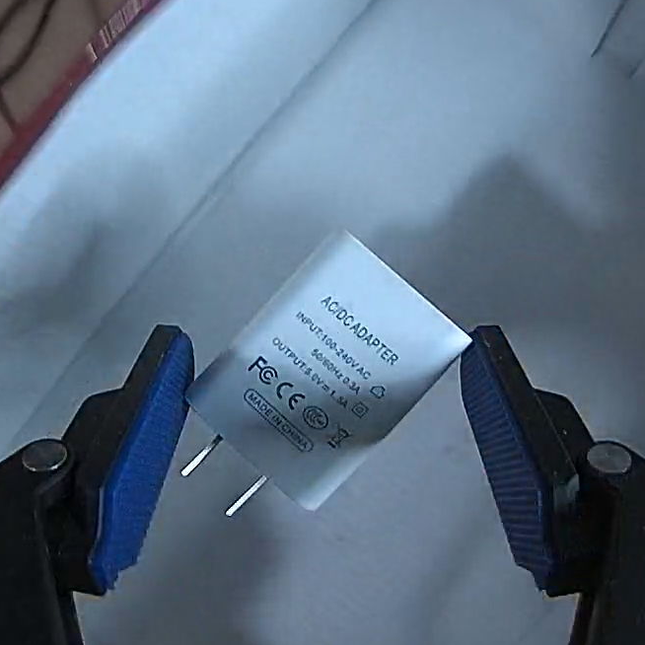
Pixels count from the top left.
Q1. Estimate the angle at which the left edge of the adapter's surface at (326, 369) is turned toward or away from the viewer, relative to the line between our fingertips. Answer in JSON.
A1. {"direction": "away", "degrees": 8}

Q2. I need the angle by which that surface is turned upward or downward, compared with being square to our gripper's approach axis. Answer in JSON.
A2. {"direction": "up", "degrees": 26}

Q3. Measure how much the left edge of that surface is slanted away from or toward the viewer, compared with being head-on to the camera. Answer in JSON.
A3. {"direction": "away", "degrees": 7}

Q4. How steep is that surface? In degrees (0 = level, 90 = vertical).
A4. 8 degrees

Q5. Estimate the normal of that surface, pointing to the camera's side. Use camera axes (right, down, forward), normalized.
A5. [-0.13, 0.04, -0.99]

